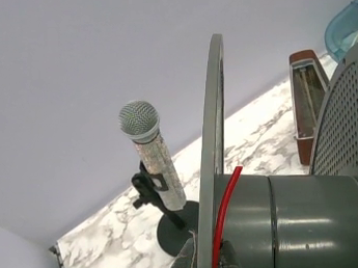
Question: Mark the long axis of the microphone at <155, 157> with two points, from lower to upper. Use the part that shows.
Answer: <179, 210> and <130, 102>

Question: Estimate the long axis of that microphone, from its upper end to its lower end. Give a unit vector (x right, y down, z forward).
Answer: x=0.21, y=0.63, z=0.74

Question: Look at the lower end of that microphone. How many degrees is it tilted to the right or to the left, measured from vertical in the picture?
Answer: 24° right

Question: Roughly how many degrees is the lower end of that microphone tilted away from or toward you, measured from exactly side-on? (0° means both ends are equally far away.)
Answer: 51° away

